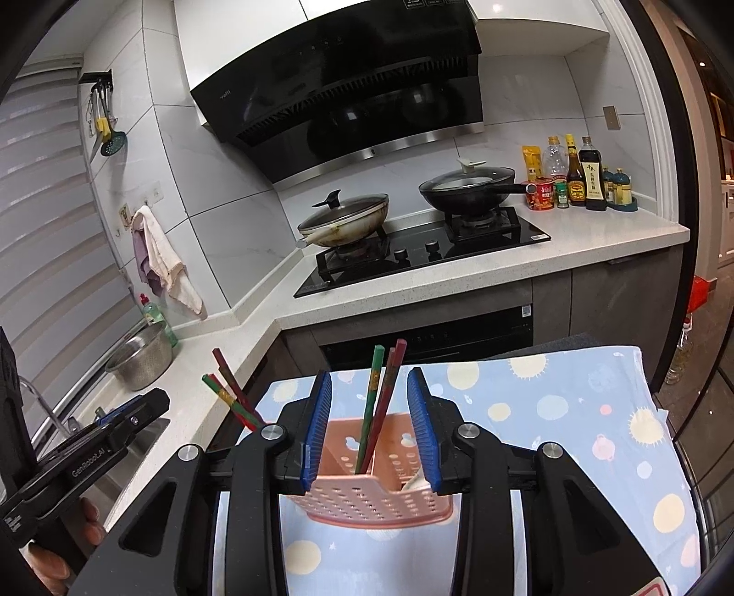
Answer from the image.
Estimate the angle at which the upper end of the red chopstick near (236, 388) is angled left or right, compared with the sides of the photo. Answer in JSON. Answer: {"direction": "left", "degrees": 32}
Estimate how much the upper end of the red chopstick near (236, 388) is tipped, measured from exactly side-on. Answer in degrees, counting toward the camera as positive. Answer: 7
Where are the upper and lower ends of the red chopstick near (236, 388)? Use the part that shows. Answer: (213, 349) and (260, 425)
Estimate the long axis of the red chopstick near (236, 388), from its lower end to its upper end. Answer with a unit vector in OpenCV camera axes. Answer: (-0.47, -0.88, -0.07)
